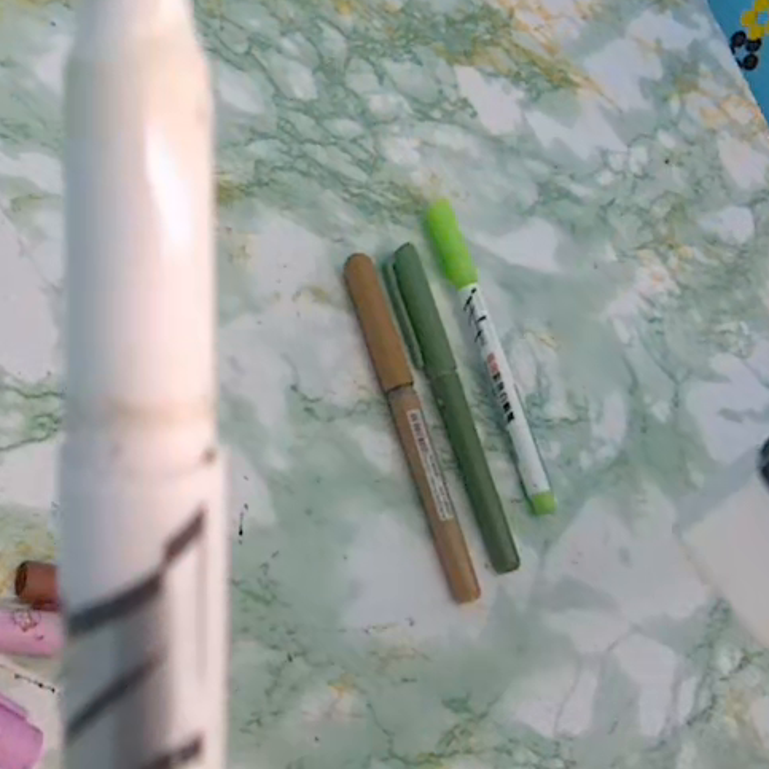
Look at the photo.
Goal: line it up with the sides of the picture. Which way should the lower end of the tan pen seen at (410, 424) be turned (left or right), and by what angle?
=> Turn it left by 18 deg.
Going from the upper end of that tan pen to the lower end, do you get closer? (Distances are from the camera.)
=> Yes.
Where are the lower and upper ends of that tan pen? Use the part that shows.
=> (469, 602) and (355, 254)
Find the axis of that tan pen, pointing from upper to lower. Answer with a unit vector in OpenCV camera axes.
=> (0.31, 0.92, -0.23)
